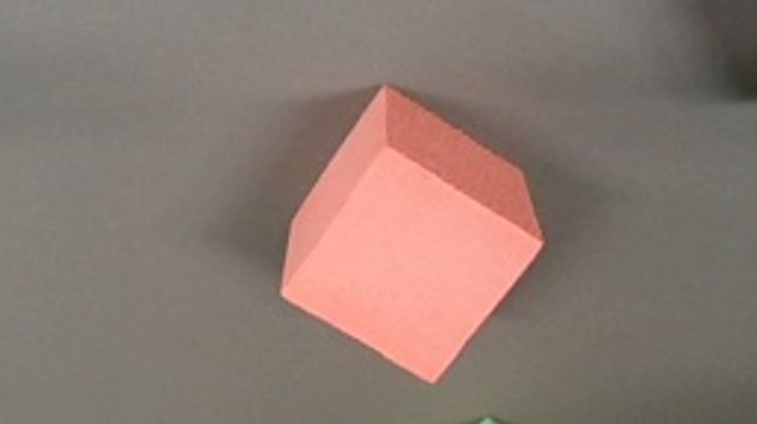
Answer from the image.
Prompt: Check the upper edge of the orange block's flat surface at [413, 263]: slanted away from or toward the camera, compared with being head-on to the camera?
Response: toward

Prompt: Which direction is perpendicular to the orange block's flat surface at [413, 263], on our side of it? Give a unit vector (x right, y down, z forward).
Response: [0.00, 0.41, -0.91]

